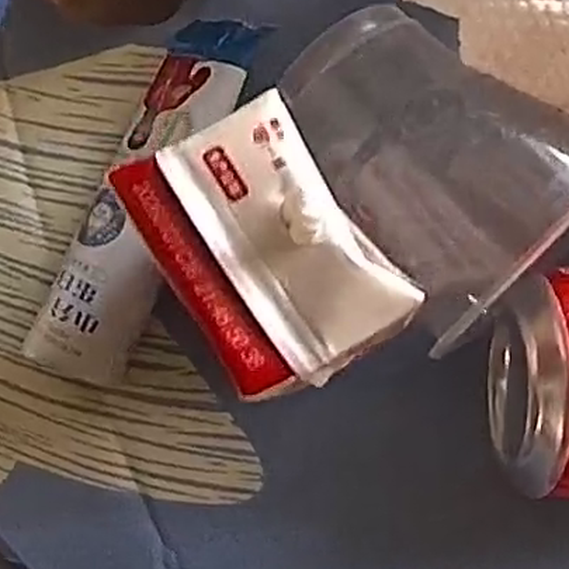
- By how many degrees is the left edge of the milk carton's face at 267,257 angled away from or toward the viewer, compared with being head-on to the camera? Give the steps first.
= Normal (right, down, forward): x=-0.09, y=0.00, z=-1.00
Result: 6° away.
